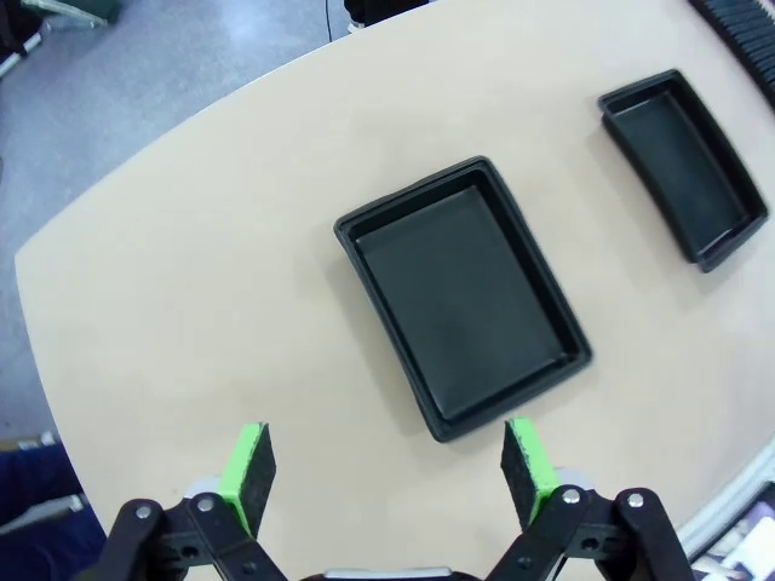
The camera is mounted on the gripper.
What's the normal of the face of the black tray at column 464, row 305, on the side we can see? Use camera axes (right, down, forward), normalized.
(-0.04, -0.15, -0.99)
